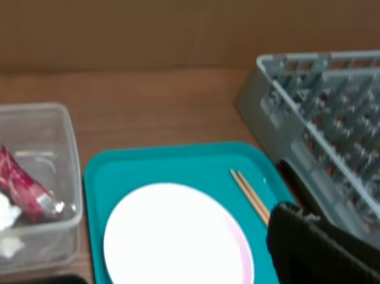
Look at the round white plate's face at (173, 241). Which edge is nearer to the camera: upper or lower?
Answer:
the lower edge
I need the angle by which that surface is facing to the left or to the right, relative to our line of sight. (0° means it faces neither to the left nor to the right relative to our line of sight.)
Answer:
15 degrees to the right
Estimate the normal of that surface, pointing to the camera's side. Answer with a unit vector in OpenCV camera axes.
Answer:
[0.25, -0.63, -0.74]
